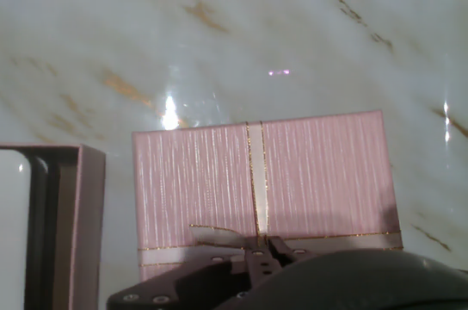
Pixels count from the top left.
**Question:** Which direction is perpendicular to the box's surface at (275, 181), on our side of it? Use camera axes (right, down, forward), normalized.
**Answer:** [0.04, -0.12, -0.99]

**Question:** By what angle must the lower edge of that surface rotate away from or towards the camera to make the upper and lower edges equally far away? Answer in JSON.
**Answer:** {"turn": "away", "degrees": 3}

